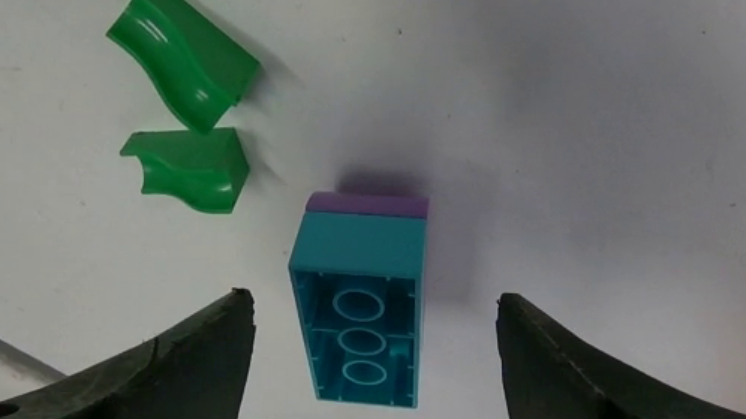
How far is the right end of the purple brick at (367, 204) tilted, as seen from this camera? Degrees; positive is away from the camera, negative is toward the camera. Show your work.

Ends: right (428, 208); left (306, 201)
Axis, left to right (right, down, forward): [0.99, 0.06, -0.12]
Result: -8

